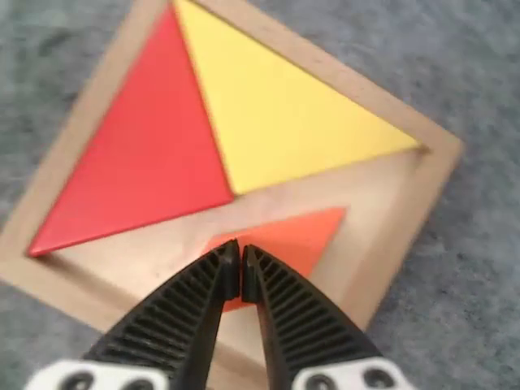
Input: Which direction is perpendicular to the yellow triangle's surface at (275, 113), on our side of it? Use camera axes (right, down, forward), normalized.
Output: [0.08, 0.04, -1.00]
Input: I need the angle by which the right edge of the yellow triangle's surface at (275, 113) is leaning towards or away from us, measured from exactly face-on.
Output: Away from us by 7°
